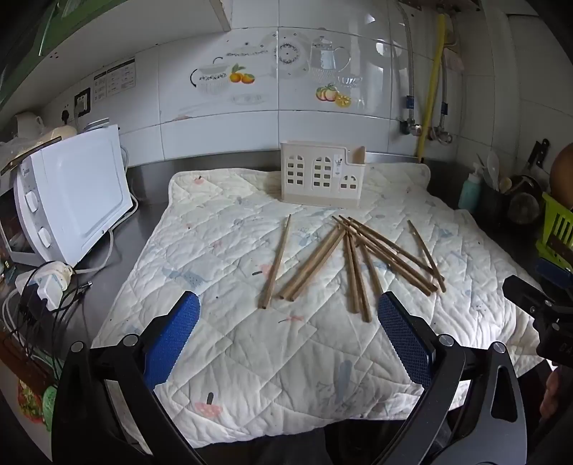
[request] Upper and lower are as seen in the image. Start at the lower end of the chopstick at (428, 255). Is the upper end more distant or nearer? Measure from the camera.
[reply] More distant
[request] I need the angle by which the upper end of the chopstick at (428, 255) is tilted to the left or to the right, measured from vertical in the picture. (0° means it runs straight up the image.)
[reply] To the left by 27 deg
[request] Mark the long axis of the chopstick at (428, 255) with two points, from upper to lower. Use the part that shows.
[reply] (408, 219) and (445, 291)
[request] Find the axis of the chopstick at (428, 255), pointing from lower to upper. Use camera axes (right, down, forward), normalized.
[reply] (0.22, -0.47, 0.86)
